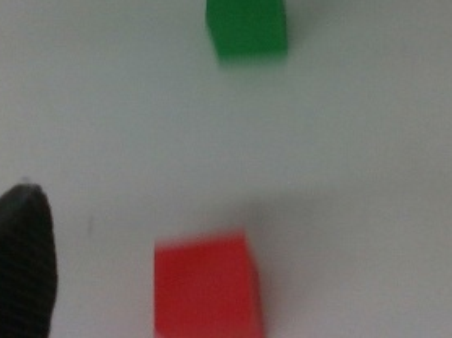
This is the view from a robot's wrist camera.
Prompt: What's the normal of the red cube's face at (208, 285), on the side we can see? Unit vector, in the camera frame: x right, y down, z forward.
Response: x=-0.14, y=-0.48, z=-0.86

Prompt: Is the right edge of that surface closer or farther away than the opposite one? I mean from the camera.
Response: Closer.

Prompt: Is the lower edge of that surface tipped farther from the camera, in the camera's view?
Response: No.

